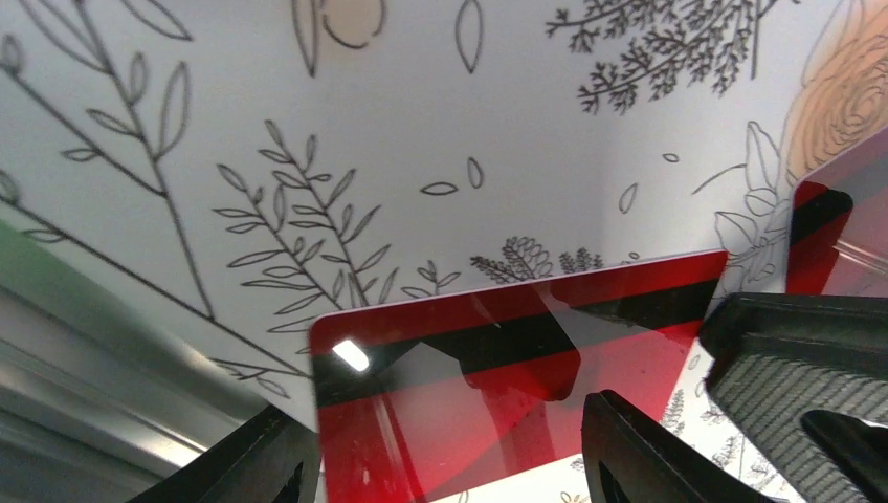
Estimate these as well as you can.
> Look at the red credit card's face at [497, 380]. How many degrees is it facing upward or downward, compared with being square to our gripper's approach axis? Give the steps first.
Normal (right, down, forward): (0.35, 0.47, -0.81)
Fingers: (0.02, -0.42, 0.91)
Result: 6° down.
